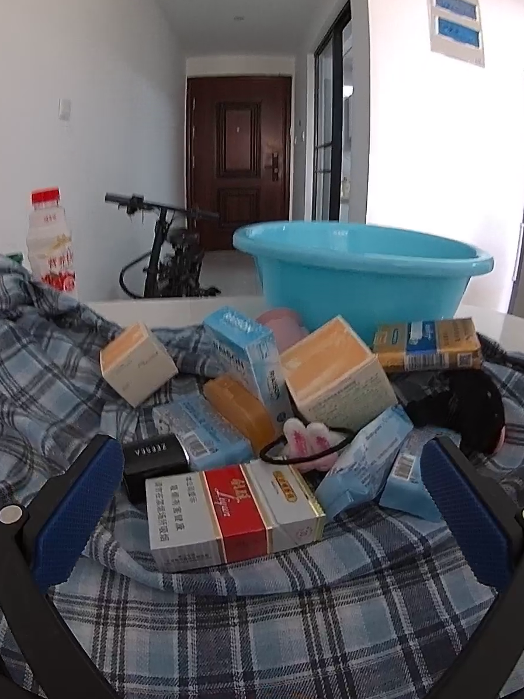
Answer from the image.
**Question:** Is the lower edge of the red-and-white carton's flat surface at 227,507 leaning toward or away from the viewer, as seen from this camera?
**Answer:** toward the viewer

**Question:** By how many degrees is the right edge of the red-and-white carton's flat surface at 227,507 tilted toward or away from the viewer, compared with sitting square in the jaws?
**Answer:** toward the viewer by 1 degree

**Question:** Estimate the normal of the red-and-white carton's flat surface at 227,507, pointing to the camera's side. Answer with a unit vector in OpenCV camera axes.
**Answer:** x=-0.03, y=-0.93, z=-0.36

